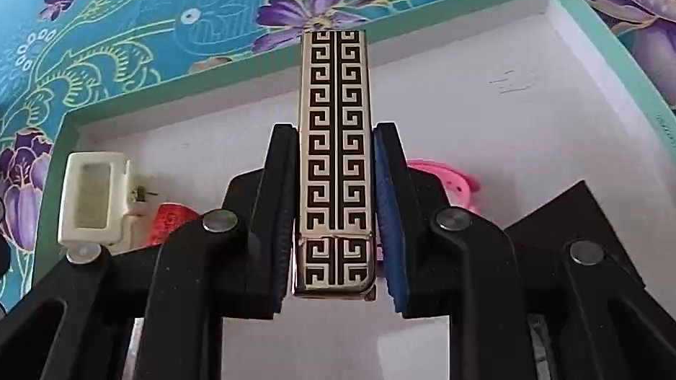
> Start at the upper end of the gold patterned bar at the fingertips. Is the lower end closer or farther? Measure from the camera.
closer
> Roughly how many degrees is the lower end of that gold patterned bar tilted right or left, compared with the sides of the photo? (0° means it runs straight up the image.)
0 deg
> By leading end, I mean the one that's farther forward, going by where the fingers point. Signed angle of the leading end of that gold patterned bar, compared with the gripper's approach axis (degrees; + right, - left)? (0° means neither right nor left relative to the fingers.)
1
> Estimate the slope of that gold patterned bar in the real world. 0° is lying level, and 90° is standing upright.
6 deg
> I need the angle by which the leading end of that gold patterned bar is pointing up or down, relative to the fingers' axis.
up by 36 deg
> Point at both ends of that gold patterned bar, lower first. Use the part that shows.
(335, 298) and (335, 30)
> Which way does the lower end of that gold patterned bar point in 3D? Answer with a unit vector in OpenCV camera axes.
x=0.00, y=0.95, z=-0.30
